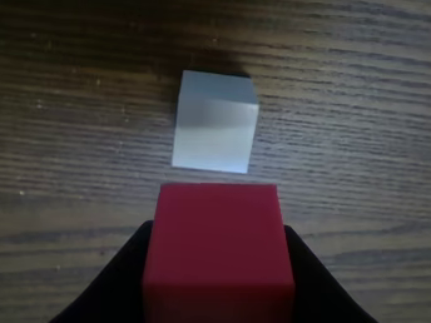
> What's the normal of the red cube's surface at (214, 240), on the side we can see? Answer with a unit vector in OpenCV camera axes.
(0.04, -0.75, -0.66)
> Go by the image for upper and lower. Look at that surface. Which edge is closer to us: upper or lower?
lower
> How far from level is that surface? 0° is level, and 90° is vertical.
78°
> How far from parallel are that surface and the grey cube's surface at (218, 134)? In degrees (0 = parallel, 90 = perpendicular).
83°
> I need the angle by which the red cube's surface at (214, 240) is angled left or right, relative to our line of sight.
3° right
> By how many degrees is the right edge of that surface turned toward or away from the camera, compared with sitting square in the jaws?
1° away
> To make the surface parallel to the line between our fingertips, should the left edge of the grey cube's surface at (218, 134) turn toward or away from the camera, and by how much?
turn it 1° away from the camera
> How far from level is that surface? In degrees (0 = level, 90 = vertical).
5°
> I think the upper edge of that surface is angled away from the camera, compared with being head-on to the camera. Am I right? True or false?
false
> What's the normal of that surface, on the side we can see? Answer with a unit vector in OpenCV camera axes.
(-0.01, 0.57, -0.82)
